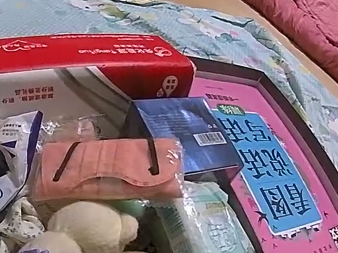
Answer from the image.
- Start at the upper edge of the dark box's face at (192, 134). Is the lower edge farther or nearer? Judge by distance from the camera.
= Nearer
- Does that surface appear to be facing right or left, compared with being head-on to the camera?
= Right
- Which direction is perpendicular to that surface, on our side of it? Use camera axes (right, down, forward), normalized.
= x=0.36, y=-0.67, z=-0.65
